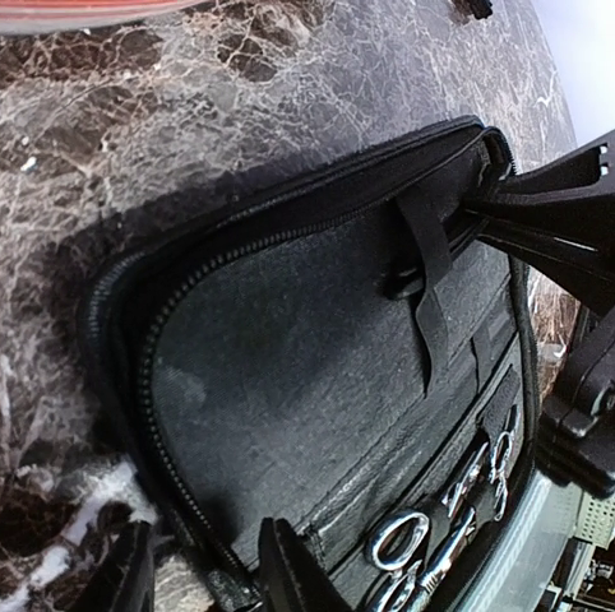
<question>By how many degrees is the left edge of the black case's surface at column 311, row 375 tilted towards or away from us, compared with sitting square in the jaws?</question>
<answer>32° towards us</answer>
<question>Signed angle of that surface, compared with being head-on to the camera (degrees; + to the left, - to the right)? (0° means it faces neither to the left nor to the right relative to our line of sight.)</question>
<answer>-47</answer>
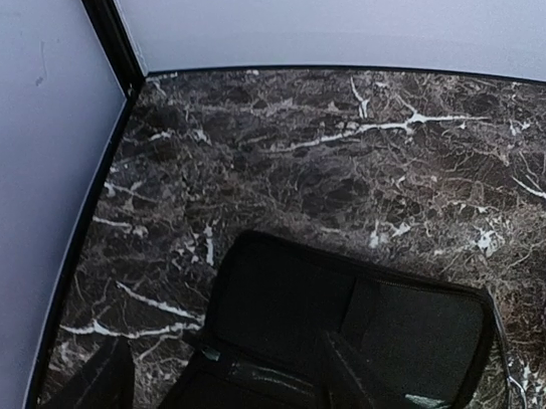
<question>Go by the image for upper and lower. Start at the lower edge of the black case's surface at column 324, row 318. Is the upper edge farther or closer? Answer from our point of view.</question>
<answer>farther</answer>
